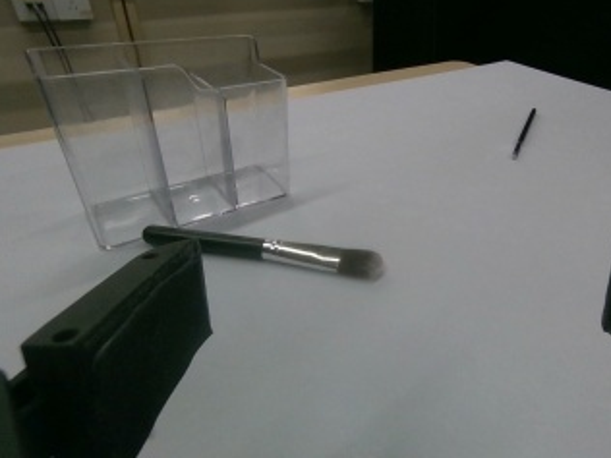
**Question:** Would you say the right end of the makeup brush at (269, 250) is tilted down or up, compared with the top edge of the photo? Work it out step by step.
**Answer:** Ends: right (382, 268); left (144, 230)
Result: down

